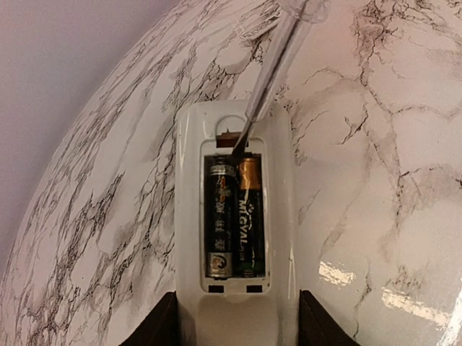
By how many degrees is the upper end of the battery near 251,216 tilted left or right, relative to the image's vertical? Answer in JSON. {"direction": "left", "degrees": 1}
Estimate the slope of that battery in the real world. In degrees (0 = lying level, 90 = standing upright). 14°
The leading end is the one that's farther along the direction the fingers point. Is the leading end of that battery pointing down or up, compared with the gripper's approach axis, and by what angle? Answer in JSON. {"direction": "up", "degrees": 51}
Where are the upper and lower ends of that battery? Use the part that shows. 250,156 and 251,277
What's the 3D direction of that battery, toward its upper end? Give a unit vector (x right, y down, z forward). x=0.01, y=-0.96, z=0.27
